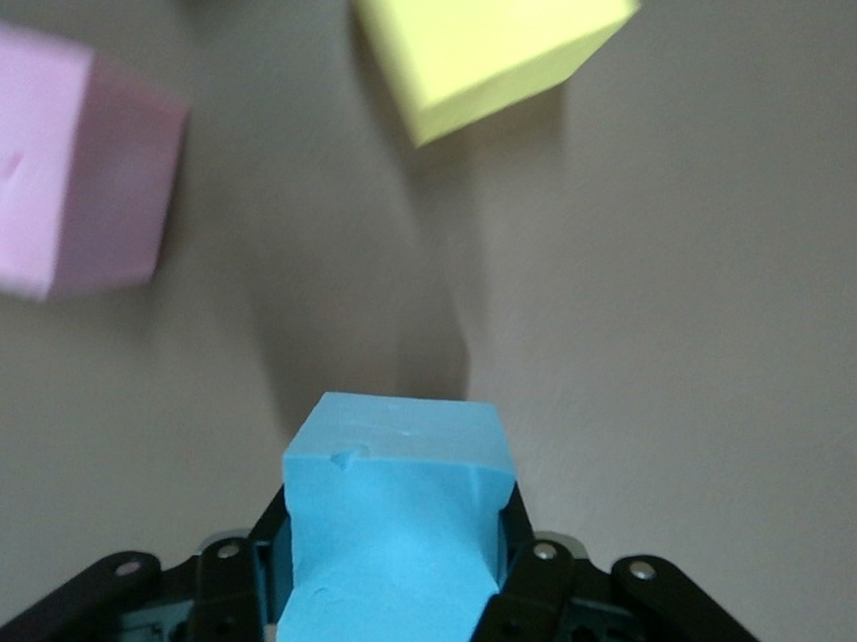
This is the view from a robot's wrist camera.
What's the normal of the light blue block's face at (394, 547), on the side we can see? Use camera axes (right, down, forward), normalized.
x=0.05, y=0.09, z=-0.99
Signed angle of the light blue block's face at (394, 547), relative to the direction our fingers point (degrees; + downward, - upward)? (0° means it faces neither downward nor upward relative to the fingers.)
1
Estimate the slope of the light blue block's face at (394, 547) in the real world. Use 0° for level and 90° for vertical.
4°
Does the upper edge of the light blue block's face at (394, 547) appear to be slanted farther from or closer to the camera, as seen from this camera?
Closer
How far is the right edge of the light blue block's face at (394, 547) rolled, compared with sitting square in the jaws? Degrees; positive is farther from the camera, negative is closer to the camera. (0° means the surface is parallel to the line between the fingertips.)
3
